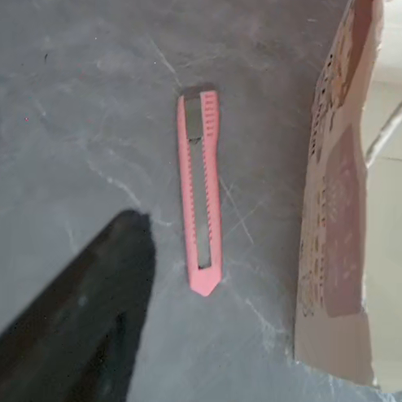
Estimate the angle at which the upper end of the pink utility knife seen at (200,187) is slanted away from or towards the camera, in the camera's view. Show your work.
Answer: Ends: upper (195,90); lower (206,295)
Axis, lower to upper (right, down, forward): (-0.12, -0.99, 0.10)
Result: 7 degrees away
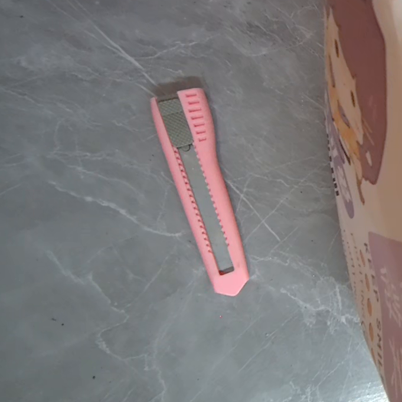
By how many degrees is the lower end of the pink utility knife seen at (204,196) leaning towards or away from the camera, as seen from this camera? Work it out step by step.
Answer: Ends: lower (234,295); upper (173,90)
Axis, upper to lower (right, down, forward): (0.27, 0.96, 0.01)
Result: 0 degrees
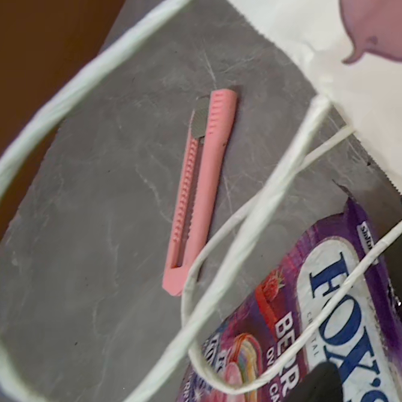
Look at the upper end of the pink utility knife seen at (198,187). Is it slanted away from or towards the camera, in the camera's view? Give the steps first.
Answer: Ends: upper (218,86); lower (176,295)
Axis, lower to upper (right, down, forward): (0.14, -0.96, 0.23)
Result: away
